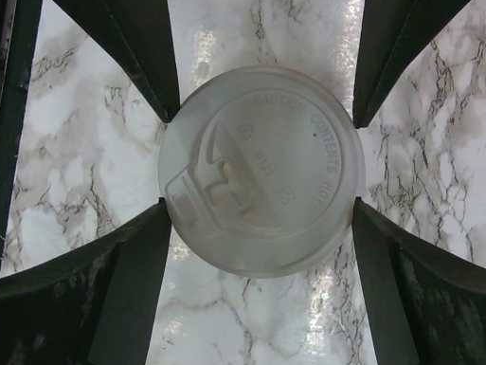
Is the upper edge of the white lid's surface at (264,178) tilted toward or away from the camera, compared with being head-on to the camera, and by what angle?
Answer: Away by 1 degree.
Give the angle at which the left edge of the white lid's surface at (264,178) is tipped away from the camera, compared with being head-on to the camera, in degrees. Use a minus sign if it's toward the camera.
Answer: 3
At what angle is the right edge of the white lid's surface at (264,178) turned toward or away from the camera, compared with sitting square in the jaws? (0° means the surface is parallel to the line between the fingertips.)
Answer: Toward by 2 degrees.
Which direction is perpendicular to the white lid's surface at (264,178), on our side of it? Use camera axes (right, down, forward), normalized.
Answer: x=-0.12, y=-0.01, z=-0.99
